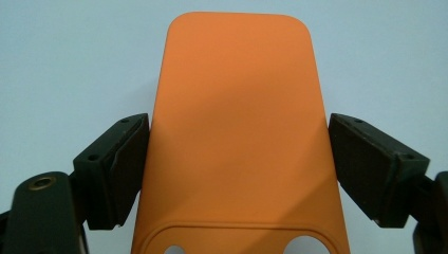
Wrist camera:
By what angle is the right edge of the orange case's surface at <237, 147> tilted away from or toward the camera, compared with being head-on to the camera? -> Away from the camera by 5°
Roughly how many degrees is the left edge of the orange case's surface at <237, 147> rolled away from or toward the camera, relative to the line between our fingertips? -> Toward the camera by 2°
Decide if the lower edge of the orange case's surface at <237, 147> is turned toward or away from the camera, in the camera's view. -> Toward the camera
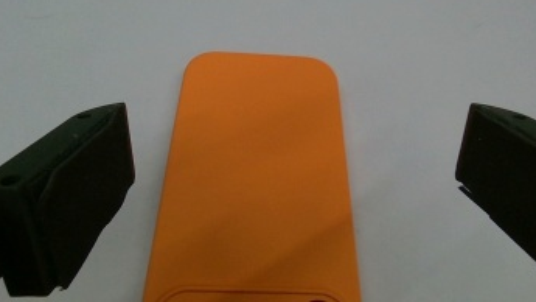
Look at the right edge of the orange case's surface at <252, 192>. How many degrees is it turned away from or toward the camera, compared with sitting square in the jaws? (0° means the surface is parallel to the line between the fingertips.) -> Away from the camera by 4°
